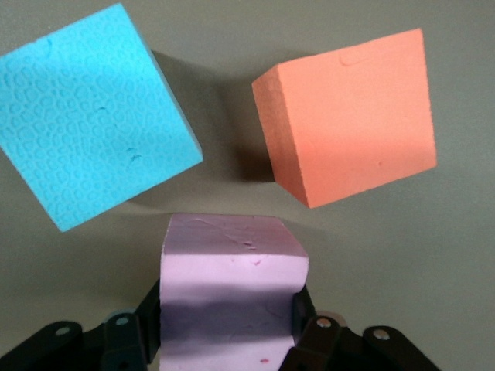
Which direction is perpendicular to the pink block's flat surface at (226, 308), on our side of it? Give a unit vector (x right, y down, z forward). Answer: x=0.16, y=0.20, z=-0.97
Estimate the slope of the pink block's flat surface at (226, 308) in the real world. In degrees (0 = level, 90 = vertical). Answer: 0°.
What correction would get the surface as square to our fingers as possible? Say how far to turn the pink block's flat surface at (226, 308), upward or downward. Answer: Turn it 7° up.
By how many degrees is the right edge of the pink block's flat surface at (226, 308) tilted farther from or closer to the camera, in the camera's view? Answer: 7° farther.
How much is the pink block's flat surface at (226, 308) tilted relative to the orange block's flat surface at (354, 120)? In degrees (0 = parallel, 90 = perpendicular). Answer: 0°.
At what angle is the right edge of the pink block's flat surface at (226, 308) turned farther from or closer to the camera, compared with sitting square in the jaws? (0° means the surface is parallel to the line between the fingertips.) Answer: 9° farther.
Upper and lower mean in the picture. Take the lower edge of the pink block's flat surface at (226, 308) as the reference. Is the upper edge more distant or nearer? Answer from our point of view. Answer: Nearer.
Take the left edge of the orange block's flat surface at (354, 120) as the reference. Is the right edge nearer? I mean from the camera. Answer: No.
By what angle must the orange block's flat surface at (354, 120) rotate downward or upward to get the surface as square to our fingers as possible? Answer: Turn it 7° up.
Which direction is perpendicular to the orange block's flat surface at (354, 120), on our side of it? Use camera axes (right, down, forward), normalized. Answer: x=0.16, y=0.19, z=-0.97
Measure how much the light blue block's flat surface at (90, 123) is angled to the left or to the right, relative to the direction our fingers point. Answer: 10° right.
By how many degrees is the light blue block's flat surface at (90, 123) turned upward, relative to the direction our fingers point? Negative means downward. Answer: -6
